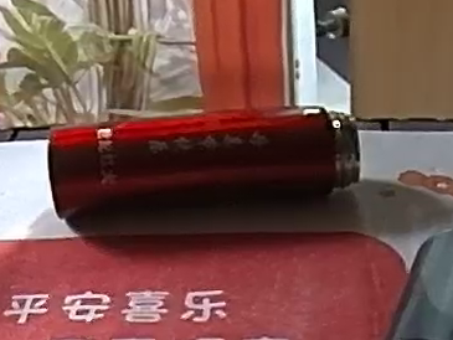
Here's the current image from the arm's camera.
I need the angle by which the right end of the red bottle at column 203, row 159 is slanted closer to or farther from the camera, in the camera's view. Farther from the camera by 2°.
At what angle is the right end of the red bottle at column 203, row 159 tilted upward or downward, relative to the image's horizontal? Upward by 4°.
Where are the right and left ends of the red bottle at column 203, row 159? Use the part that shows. column 358, row 151 and column 49, row 173
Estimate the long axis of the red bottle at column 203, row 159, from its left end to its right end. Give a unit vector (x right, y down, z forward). x=1.00, y=-0.07, z=0.05
